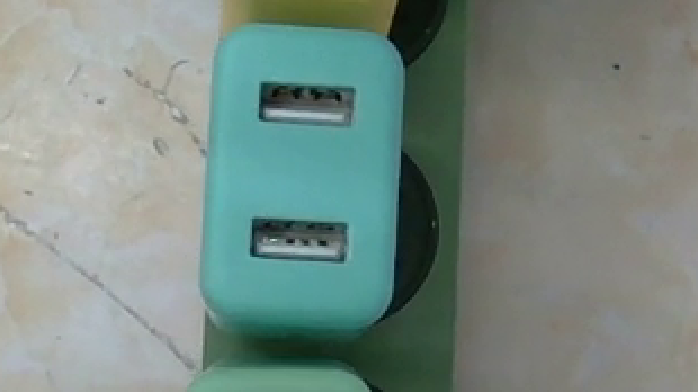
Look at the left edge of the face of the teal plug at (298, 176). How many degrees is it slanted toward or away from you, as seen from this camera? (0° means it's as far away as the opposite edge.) 0°
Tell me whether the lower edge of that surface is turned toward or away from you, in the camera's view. Toward me
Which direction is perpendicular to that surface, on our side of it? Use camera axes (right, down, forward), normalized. (0.06, -0.18, -0.98)
